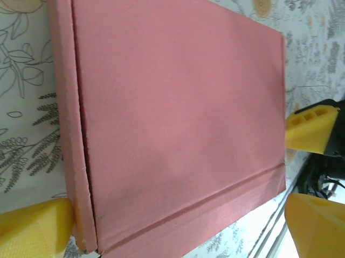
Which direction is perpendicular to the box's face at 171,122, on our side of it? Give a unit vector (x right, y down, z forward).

(0.61, 0.04, -0.79)

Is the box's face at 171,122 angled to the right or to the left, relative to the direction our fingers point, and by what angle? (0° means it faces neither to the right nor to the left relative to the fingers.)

41° right

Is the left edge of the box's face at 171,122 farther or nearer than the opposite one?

nearer

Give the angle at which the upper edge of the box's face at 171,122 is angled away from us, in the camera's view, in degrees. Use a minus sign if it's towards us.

-1

